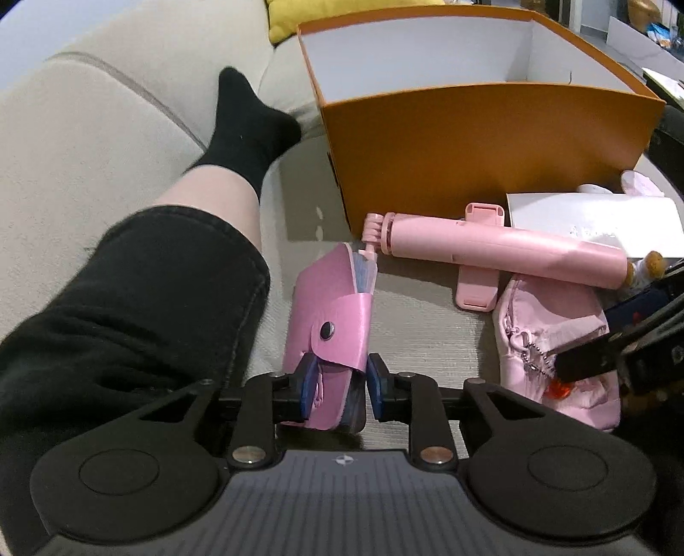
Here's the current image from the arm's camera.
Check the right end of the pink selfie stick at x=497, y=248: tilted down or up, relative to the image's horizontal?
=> Down
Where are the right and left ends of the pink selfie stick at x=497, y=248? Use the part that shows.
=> x=627, y=274 and x=362, y=231
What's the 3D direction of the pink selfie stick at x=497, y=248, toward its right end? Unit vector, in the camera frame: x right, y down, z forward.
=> x=0.91, y=0.15, z=-0.40
